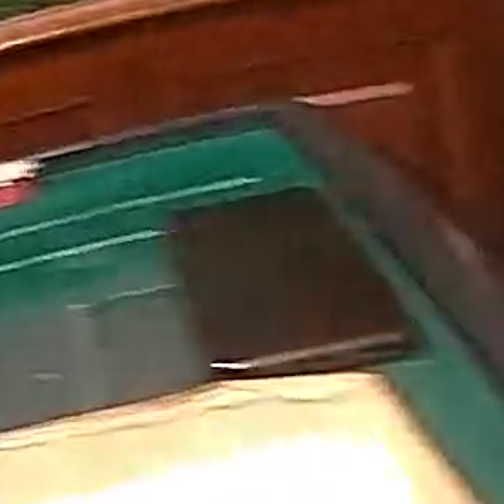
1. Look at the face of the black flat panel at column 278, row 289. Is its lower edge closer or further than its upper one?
closer
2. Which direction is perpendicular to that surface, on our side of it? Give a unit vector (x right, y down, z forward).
(-0.21, -0.90, -0.38)
